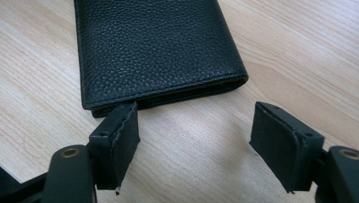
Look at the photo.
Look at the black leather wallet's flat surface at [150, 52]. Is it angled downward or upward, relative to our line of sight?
up
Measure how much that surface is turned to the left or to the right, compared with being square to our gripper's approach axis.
right by 2 degrees
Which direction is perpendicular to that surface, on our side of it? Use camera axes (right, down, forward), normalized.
(0.04, -0.34, -0.94)
